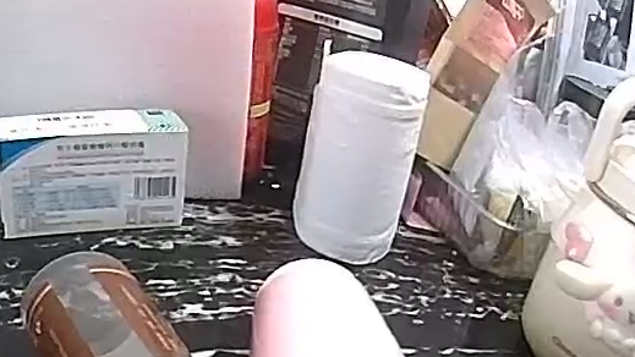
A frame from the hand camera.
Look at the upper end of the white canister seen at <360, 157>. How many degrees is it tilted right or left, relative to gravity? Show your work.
Ends: upper <379, 53>; lower <338, 262>
Axis, lower to upper (right, down, forward): x=0.19, y=-0.90, z=-0.40
Up: x=0.20, y=-0.90, z=-0.38
Result: 0 degrees.
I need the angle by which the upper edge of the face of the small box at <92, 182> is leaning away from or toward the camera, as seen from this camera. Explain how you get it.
Normal (right, down, forward): x=0.42, y=0.41, z=-0.81
Result: 24 degrees toward.
